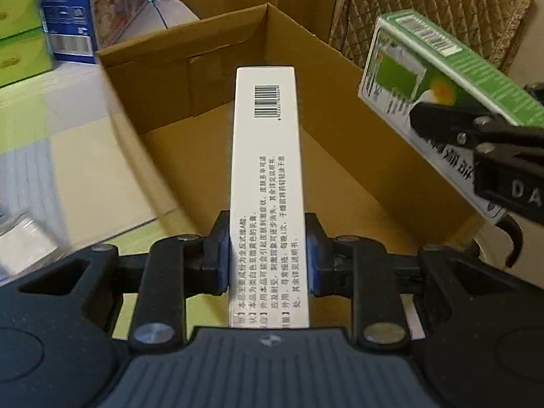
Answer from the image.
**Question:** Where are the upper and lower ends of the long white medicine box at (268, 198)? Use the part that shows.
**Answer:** (264, 66) and (272, 329)

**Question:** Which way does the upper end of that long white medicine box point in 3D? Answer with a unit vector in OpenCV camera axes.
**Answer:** (-0.03, -0.91, 0.42)

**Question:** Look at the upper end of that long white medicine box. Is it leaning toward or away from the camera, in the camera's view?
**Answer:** Away from the camera

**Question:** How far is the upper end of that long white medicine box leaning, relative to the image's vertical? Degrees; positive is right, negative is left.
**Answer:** -2

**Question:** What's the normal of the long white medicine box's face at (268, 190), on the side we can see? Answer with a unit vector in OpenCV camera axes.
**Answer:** (-0.01, -0.42, -0.91)

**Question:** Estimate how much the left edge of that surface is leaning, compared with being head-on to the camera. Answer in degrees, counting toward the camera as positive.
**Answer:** -1

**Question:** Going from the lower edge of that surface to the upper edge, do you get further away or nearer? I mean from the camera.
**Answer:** Further away

